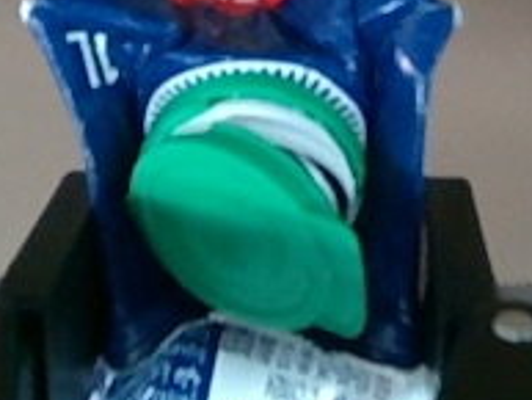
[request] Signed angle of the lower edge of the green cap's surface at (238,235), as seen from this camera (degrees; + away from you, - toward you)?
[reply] 41
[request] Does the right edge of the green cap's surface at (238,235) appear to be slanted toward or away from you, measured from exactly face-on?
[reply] toward
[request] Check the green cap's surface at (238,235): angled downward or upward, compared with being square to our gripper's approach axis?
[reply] down
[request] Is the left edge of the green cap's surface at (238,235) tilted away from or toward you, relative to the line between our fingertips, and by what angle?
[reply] 14 deg away
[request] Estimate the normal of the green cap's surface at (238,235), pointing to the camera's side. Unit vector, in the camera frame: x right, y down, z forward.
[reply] (-0.29, 0.60, -0.74)
